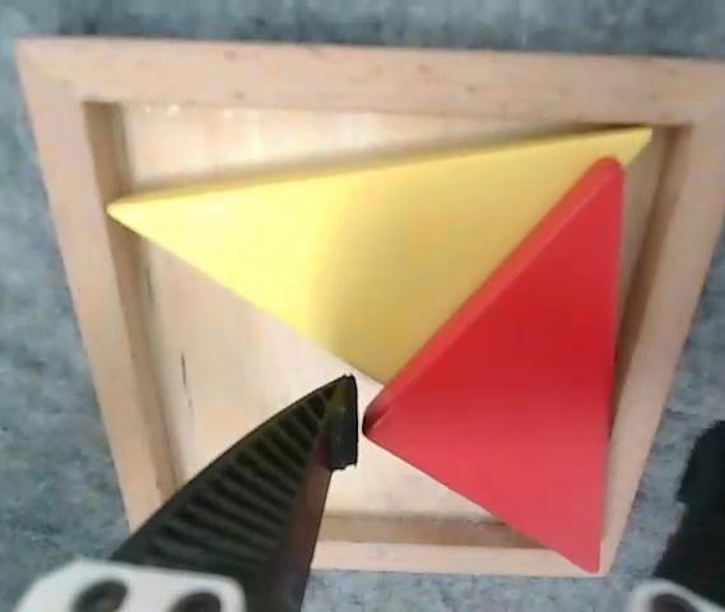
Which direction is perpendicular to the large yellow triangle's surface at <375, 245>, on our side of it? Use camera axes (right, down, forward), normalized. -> (-0.06, 0.46, -0.88)
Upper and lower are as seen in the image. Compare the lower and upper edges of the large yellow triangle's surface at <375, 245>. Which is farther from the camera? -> The lower edge
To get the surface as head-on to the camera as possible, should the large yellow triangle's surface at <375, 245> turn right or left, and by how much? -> Turn it 3 degrees right
